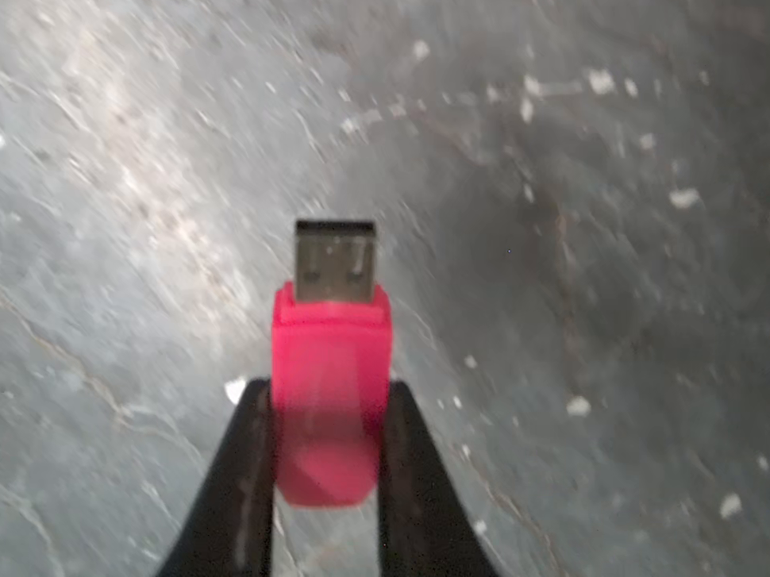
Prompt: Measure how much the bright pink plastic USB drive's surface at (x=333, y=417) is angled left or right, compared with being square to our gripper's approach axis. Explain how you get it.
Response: Normal (right, down, forward): [0.09, 0.55, -0.83]
Fingers: [-0.07, -0.70, 0.71]
Result: Right by 1 deg.

